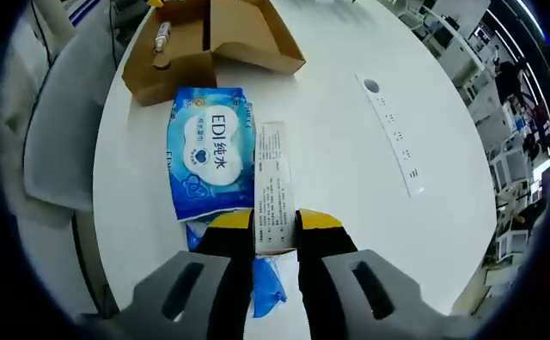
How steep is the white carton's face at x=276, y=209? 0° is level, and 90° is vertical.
9°
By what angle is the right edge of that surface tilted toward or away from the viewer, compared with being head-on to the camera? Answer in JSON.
{"direction": "away", "degrees": 2}
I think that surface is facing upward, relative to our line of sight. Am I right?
yes
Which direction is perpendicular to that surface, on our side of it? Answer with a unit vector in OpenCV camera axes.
x=0.03, y=-0.39, z=-0.92
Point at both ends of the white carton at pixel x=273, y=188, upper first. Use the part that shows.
x=272, y=122 and x=275, y=254
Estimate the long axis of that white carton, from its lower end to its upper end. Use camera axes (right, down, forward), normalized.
x=-0.02, y=-0.91, z=0.42
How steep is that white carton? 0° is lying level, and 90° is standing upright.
10°
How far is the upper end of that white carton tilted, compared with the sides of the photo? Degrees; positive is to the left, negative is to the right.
1
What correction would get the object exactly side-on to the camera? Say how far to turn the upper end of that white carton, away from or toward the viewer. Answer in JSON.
{"turn": "toward", "degrees": 21}
